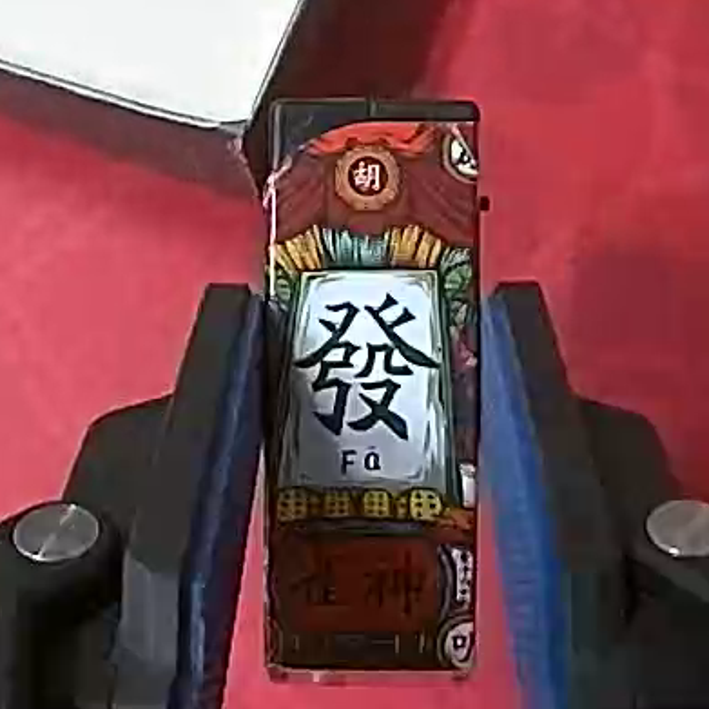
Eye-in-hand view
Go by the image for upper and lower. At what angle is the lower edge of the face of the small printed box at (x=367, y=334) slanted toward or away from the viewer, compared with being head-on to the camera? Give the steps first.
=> Normal (right, down, forward): (-0.01, -0.09, -1.00)
Result: Toward the viewer by 6 degrees
